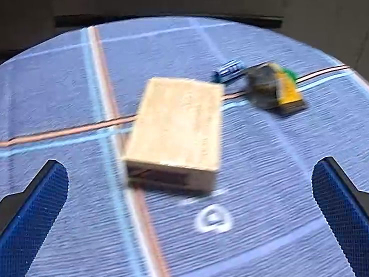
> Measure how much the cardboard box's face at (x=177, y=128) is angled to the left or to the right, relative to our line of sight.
1 deg right
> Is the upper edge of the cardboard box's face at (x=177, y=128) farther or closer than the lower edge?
farther
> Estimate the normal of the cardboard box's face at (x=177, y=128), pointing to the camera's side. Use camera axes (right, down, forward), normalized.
[0.03, -0.65, -0.76]
